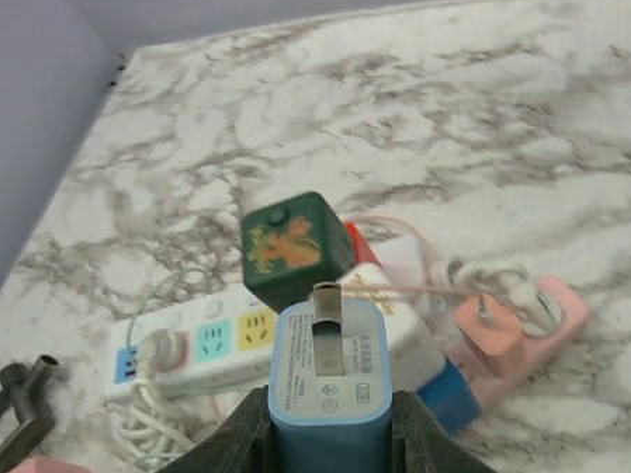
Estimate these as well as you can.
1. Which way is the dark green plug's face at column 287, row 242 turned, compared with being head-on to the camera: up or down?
Up
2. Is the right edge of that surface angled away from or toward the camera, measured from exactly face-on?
Toward
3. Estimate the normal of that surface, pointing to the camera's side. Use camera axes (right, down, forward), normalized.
[-0.40, -0.50, -0.77]
